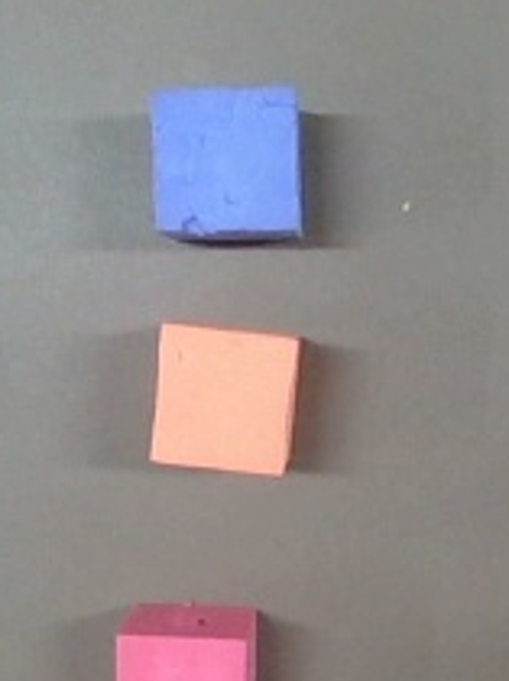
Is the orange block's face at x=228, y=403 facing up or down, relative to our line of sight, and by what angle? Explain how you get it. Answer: Normal (right, down, forward): (-0.08, 0.04, -1.00)
Result: 5° down.
